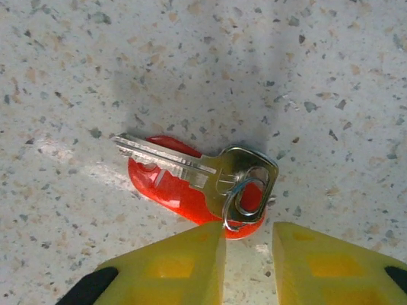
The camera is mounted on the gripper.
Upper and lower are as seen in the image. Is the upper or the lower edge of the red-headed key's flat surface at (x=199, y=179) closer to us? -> upper
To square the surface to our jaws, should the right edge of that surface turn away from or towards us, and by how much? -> turn it away from us by 3°
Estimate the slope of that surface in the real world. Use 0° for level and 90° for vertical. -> 7°
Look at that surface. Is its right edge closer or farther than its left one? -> closer
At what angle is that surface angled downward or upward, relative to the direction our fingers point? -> up by 23°
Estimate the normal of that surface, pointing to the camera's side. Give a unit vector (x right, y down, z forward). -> x=-0.20, y=0.14, z=-0.97
